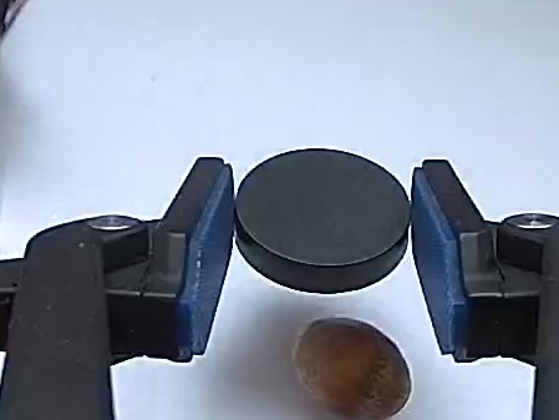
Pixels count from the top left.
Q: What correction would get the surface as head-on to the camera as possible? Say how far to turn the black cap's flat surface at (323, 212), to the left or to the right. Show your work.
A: Normal (right, down, forward): x=0.01, y=-0.67, z=-0.74
Result: turn it left by 3 deg
